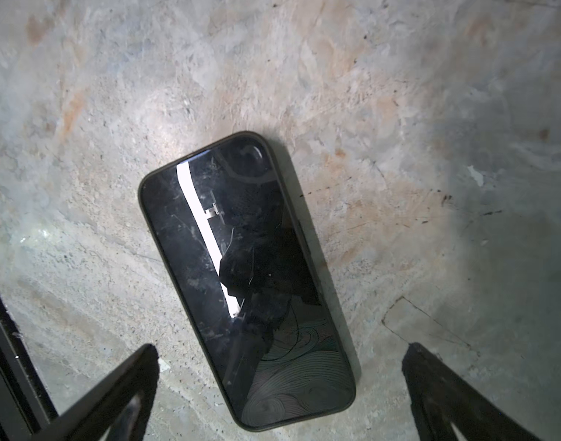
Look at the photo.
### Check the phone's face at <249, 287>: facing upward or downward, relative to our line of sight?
down

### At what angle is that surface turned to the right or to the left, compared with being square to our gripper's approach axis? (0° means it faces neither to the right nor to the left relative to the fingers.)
left by 6°

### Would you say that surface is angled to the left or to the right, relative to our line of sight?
left

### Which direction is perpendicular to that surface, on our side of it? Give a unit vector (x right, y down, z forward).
(-0.09, 0.19, -0.98)

